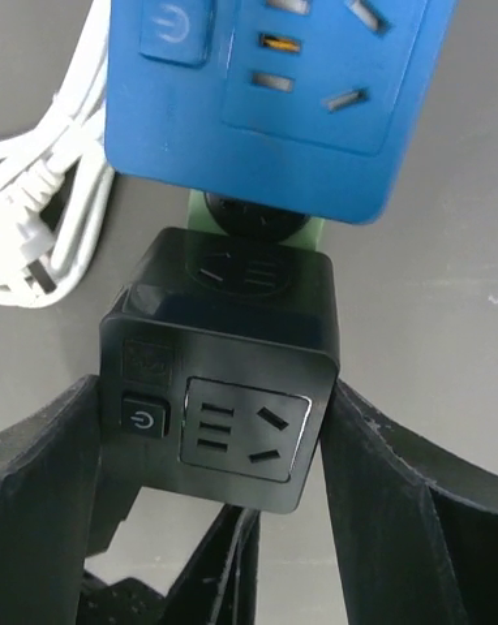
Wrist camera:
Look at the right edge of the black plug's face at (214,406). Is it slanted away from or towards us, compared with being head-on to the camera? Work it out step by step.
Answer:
Normal (right, down, forward): x=-0.12, y=0.39, z=-0.91
Result: Towards us.
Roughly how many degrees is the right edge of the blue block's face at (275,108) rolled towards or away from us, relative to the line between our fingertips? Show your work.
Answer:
Normal (right, down, forward): x=-0.13, y=0.44, z=-0.89
Line between the fingertips: x=1.00, y=0.01, z=0.06
Result: Towards us by 10°.
